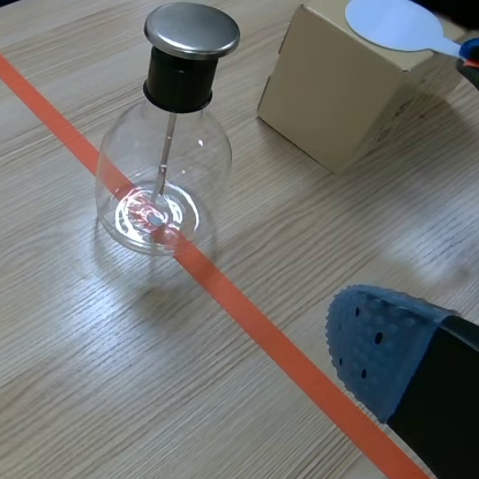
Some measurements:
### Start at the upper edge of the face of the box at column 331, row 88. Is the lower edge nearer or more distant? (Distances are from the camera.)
More distant

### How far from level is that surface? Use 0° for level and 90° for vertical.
88 deg

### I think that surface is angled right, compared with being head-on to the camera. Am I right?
No

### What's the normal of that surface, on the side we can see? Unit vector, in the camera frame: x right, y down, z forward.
[-0.65, 0.47, -0.60]

